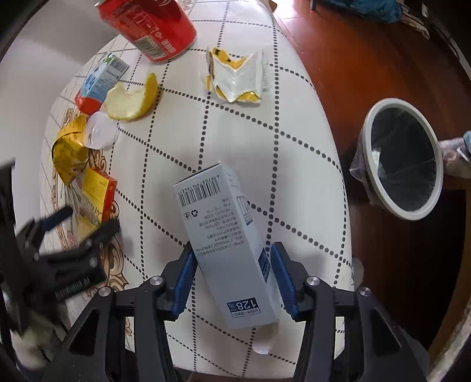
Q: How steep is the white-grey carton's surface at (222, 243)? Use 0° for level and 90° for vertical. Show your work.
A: Normal (right, down, forward): [-0.20, -0.08, -0.98]
Up: [-0.23, -0.03, -0.97]
Result: 3°
